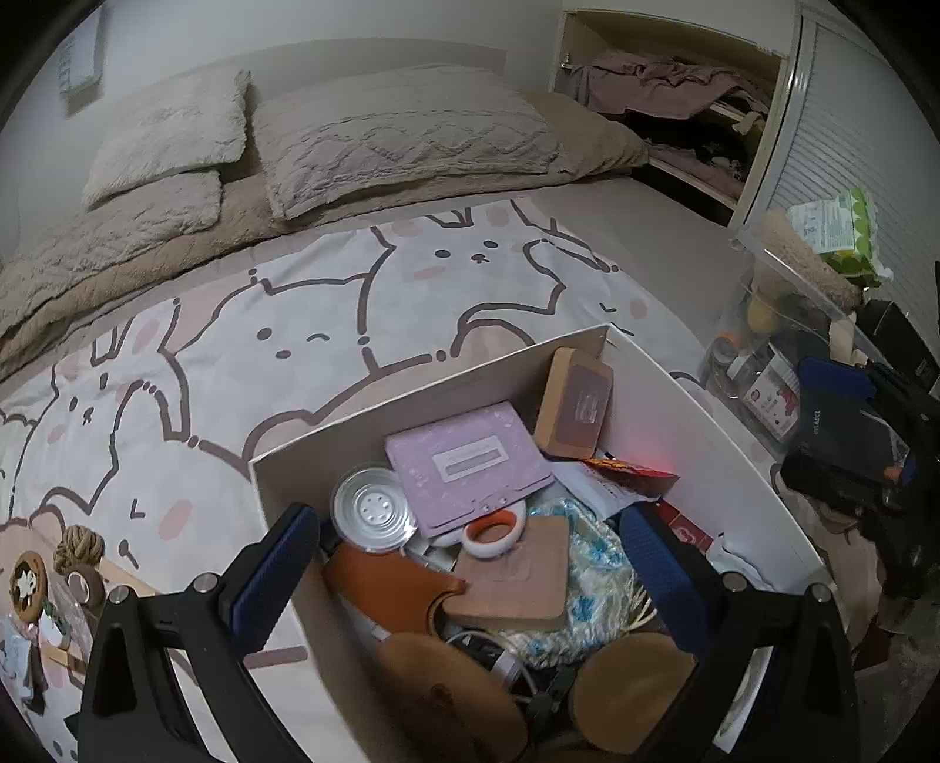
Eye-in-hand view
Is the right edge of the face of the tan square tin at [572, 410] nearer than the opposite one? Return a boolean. False
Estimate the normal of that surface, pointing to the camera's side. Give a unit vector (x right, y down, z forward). x=0.55, y=0.11, z=-0.83
